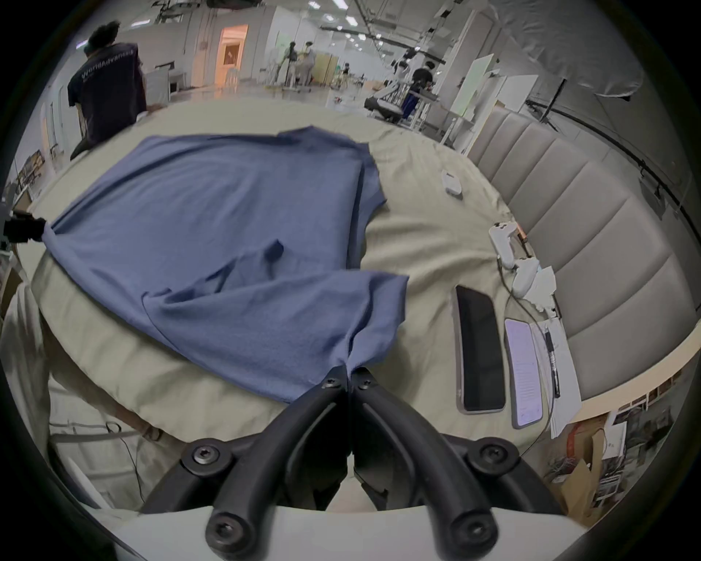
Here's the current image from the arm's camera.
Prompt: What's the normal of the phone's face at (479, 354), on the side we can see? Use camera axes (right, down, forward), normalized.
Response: x=0.25, y=-0.53, z=-0.81

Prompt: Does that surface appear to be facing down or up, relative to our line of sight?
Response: up

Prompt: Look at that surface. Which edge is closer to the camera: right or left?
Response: the left edge

